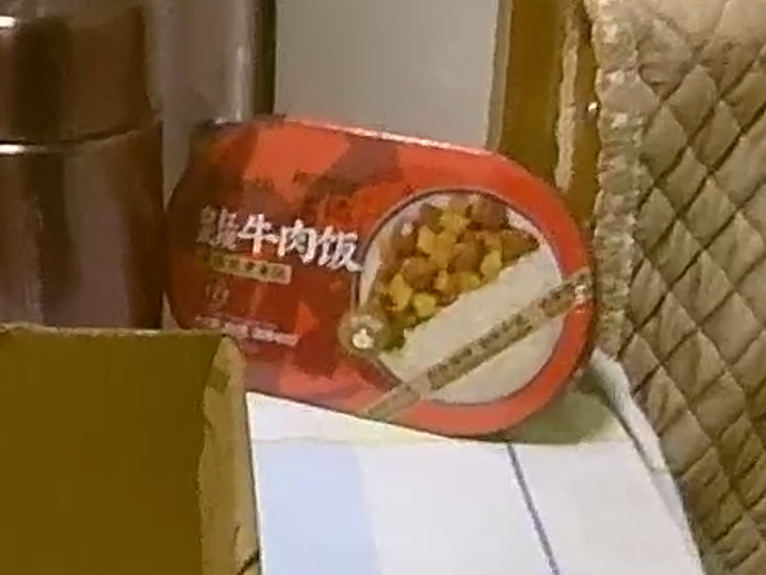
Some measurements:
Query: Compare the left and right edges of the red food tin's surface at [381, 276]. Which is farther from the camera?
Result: the left edge
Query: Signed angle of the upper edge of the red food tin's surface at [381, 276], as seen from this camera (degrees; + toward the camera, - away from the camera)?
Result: 8
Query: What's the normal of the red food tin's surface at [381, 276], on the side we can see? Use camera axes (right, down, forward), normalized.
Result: (-0.22, 0.15, -0.96)
